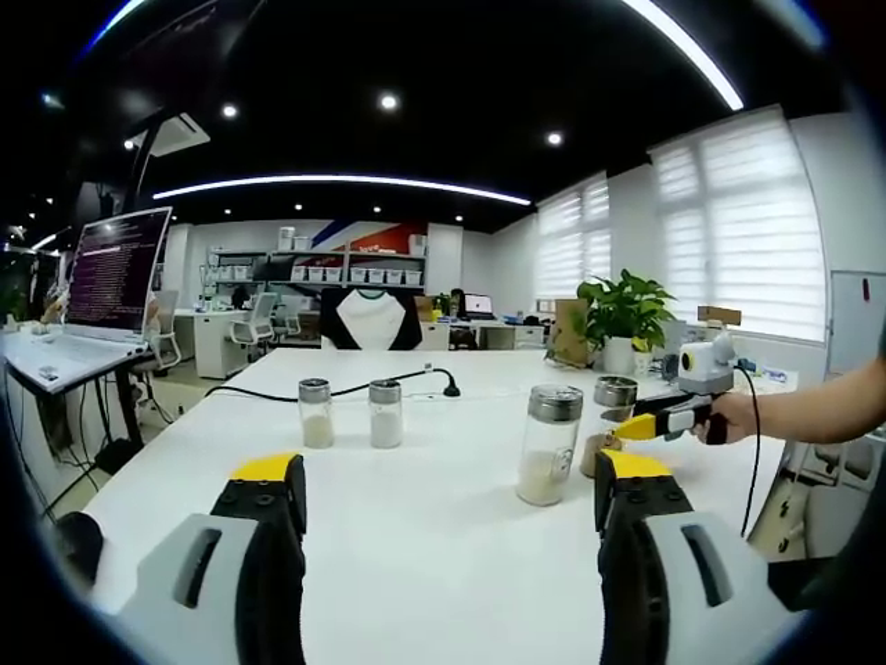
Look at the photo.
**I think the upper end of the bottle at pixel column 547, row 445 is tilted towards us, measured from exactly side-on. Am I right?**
Yes.

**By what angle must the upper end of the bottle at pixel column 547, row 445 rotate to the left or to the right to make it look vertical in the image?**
Turn it 11° left.

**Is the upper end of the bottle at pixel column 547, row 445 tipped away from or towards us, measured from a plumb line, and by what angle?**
1° away.

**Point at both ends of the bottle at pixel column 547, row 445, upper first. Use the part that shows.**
column 556, row 385 and column 534, row 505

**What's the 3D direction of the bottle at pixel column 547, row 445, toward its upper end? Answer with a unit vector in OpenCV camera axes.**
x=0.05, y=-0.99, z=-0.09

